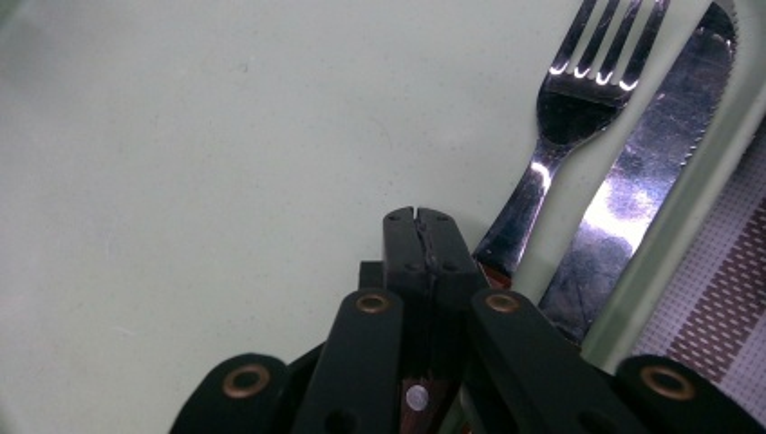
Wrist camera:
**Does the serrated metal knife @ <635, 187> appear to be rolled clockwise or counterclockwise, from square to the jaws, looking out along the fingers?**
clockwise

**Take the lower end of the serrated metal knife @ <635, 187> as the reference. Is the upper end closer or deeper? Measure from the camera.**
deeper

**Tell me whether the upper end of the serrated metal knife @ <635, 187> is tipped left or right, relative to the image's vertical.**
right

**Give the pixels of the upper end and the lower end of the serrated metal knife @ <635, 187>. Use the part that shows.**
<739, 1> and <556, 331>

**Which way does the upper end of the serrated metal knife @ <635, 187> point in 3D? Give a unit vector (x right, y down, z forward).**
x=0.52, y=-0.85, z=0.09

